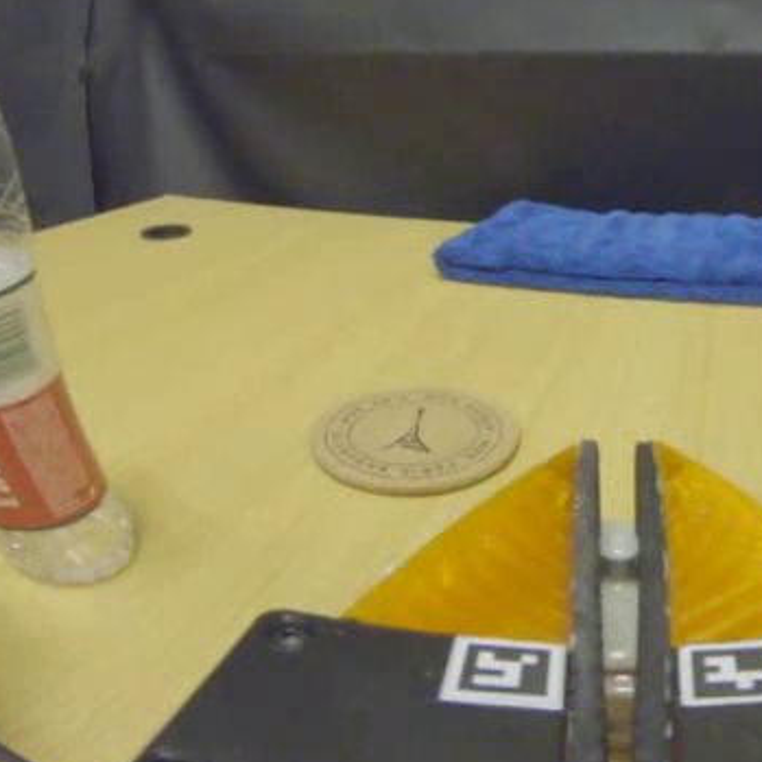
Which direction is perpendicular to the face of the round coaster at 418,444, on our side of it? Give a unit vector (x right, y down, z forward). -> [-0.10, -0.88, -0.47]
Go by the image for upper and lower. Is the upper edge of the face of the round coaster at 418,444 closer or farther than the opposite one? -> farther
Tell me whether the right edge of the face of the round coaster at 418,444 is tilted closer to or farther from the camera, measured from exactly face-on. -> closer
